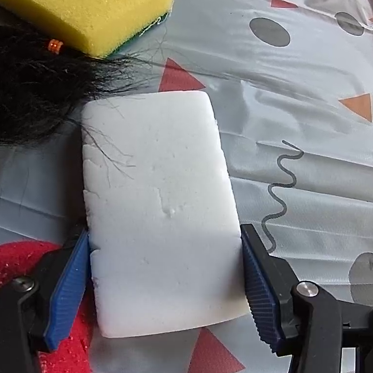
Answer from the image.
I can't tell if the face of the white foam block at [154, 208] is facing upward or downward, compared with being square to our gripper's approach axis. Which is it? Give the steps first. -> Normal (right, down, forward): [0.11, -0.31, -0.95]
Fingers: [-0.07, -0.37, 0.93]
Result: Upward
